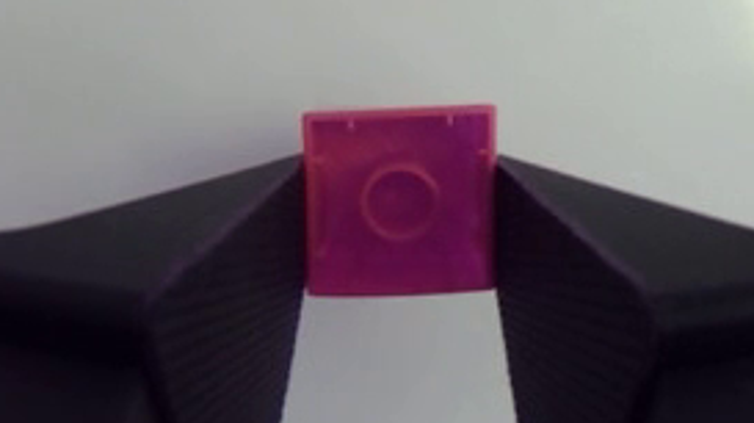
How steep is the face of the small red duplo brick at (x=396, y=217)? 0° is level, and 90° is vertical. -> 5°
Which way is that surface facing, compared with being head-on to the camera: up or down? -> Down
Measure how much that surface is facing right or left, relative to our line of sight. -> 1° left
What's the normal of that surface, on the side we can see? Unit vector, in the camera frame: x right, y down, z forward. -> (-0.04, 0.26, -0.96)
